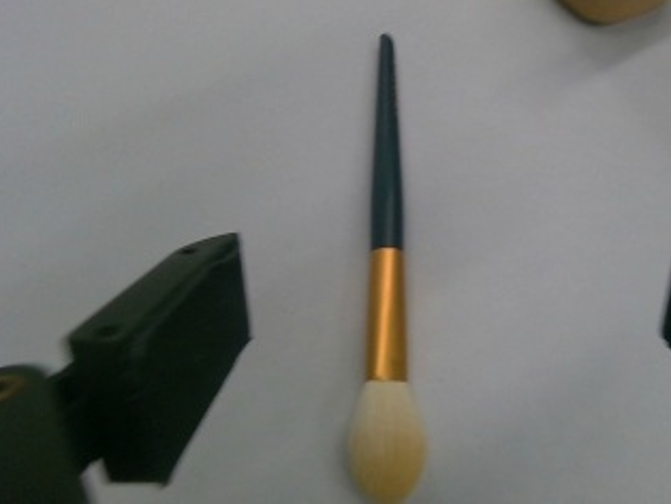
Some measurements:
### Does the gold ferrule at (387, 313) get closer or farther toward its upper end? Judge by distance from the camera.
Farther.

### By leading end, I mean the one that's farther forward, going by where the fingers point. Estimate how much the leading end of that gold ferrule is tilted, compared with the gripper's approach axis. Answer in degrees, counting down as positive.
-51

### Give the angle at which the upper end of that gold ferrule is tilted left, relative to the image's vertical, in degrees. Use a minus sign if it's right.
-1

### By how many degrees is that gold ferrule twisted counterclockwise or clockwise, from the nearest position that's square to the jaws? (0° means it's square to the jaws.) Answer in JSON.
{"direction": "clockwise", "degrees": 1}

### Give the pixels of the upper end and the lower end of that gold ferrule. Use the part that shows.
(389, 249) and (385, 379)

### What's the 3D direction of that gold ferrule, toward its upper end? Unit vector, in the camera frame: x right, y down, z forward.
(0.06, -0.94, 0.35)

